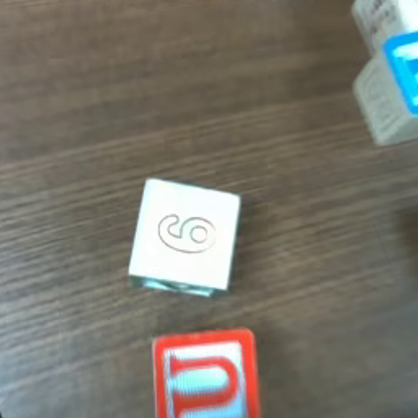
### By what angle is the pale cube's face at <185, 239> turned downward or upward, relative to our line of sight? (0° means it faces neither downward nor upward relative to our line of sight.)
Up by 10°

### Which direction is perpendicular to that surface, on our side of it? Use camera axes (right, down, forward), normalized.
x=0.06, y=-0.22, z=-0.97

